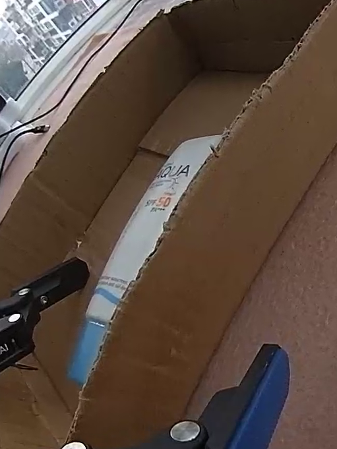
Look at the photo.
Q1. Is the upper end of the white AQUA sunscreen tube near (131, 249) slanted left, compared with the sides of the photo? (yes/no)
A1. No.

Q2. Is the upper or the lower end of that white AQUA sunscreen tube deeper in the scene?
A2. The upper end.

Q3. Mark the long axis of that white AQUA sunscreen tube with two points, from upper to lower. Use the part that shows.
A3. (208, 126) and (72, 380)

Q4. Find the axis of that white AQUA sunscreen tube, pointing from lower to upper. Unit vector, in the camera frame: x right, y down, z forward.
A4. x=0.48, y=-0.81, z=0.33

